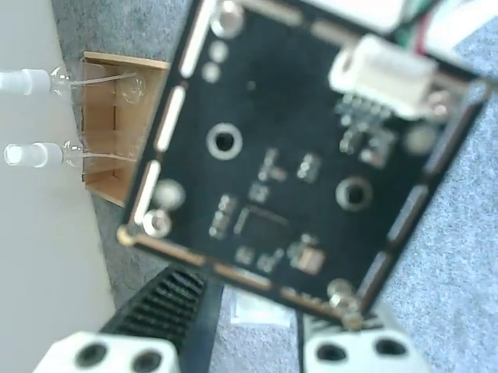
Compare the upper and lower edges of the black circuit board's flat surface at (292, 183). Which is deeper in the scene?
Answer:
Lower.
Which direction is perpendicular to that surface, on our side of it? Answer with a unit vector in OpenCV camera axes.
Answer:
x=-0.12, y=0.28, z=-0.95
